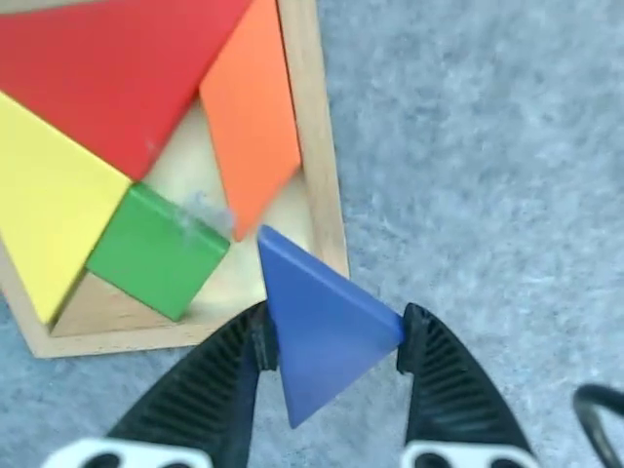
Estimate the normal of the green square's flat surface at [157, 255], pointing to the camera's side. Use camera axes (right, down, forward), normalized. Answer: x=-0.05, y=0.38, z=-0.92
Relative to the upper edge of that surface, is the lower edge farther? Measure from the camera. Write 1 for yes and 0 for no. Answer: 1
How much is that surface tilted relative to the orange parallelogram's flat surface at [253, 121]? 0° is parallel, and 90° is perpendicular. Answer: 1°
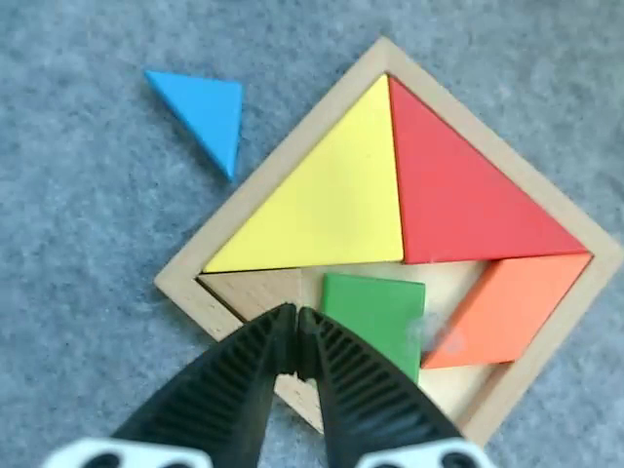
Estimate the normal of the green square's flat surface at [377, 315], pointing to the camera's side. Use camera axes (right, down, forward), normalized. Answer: x=0.09, y=-0.11, z=-0.99
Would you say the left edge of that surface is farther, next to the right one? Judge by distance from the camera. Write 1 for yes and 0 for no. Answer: 0
